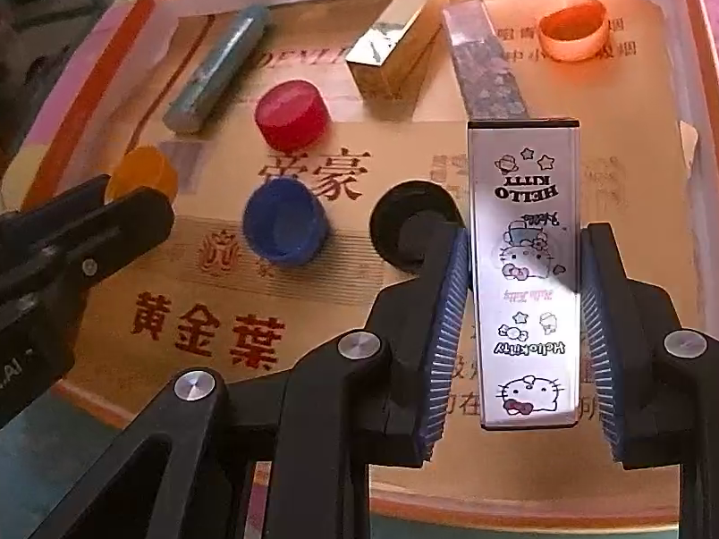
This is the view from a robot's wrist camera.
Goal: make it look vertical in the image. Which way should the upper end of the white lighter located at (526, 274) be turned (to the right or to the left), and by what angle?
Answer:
turn it 1 degree to the right
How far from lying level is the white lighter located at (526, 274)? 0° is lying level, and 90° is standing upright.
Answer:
32 degrees
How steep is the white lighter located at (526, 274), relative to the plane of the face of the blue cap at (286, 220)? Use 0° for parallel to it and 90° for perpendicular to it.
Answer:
13 degrees
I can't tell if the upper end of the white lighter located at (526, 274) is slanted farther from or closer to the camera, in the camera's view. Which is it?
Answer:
closer to the camera
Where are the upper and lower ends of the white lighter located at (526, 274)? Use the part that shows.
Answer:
(524, 119) and (527, 428)
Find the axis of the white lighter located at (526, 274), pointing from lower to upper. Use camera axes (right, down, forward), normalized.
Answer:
x=-0.01, y=-0.99, z=-0.17
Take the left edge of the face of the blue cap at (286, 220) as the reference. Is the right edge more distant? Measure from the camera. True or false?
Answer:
false
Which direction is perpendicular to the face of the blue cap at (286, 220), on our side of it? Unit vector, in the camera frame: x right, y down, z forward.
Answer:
x=-0.35, y=-0.06, z=-0.93
